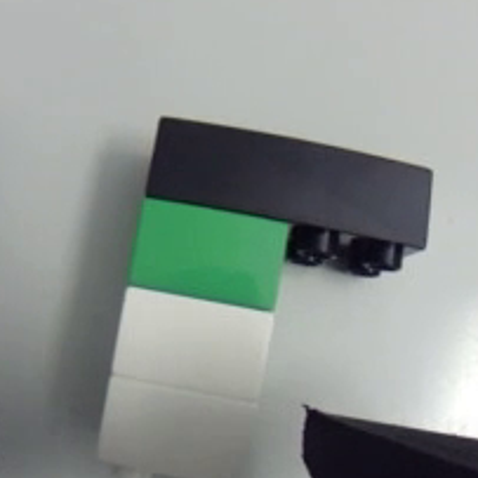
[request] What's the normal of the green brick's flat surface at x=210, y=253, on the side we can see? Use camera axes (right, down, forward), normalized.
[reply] x=0.07, y=-0.14, z=-0.99
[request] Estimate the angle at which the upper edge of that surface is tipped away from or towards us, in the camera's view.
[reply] 7° away from us.
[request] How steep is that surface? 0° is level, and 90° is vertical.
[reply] 2°.
